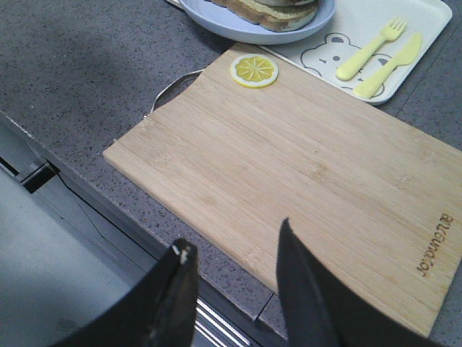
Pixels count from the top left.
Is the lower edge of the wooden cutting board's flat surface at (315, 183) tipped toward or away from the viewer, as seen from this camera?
Toward
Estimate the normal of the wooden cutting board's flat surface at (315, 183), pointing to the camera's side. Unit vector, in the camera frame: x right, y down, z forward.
(0.03, -0.53, -0.85)
